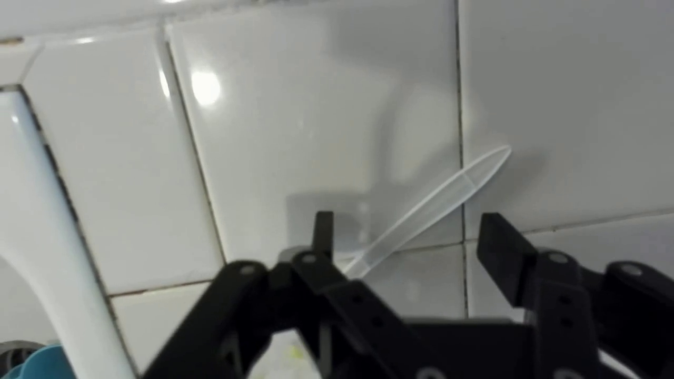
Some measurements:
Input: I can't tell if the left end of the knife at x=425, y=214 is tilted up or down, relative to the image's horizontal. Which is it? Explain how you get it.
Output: Ends: left x=345, y=274; right x=512, y=149
Result: down
